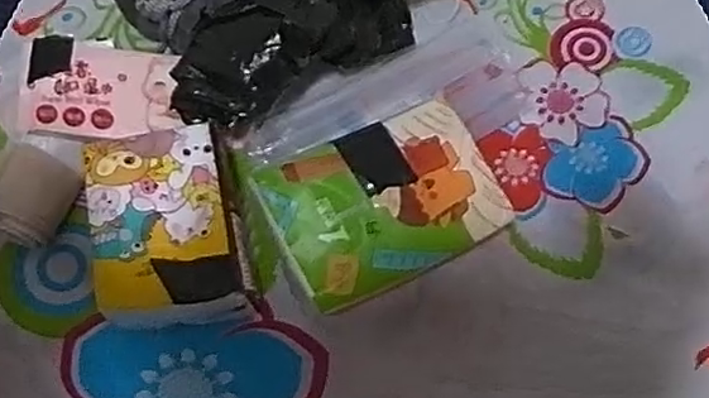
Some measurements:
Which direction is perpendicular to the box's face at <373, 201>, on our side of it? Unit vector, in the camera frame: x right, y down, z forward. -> [0.11, -0.16, -0.98]
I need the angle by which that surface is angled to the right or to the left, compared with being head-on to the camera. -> 8 degrees right
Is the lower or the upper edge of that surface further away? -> upper
